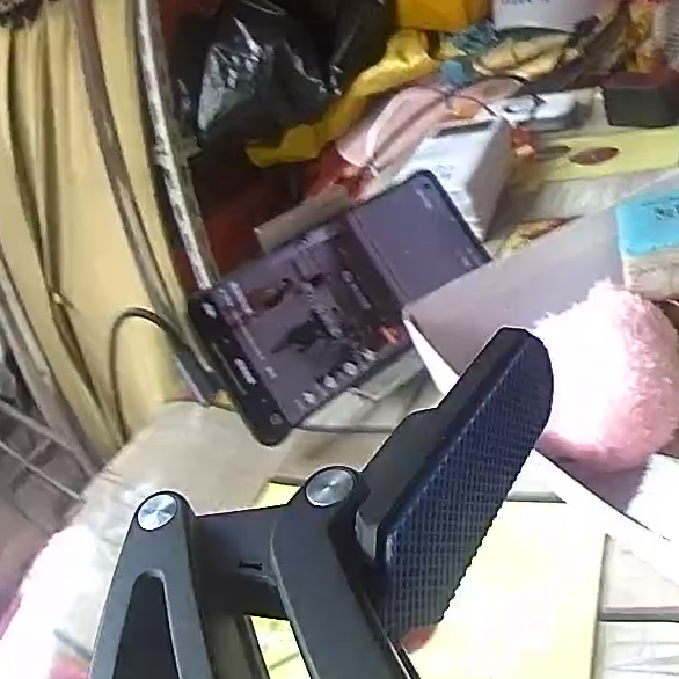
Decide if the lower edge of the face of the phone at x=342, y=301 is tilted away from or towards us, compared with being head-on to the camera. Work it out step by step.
Normal (right, down, forward): x=0.17, y=-0.28, z=-0.95
Result: towards us
